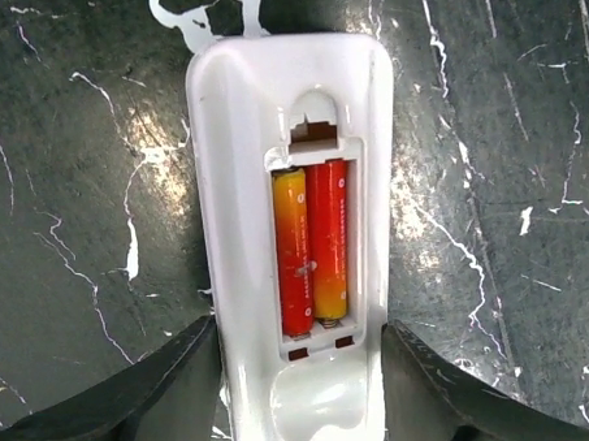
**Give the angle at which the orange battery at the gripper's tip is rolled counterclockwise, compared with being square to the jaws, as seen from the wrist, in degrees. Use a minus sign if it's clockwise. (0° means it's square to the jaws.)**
3

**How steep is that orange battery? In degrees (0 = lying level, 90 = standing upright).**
2°

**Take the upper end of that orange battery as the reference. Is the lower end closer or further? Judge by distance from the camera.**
further

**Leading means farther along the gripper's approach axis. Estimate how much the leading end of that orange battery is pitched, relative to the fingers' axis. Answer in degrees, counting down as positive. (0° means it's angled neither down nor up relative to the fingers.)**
-62

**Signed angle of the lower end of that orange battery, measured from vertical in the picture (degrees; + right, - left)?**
3

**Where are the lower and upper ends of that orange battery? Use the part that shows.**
(297, 336) and (289, 169)

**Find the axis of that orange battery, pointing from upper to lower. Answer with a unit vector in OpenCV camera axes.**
(0.04, 0.95, 0.30)

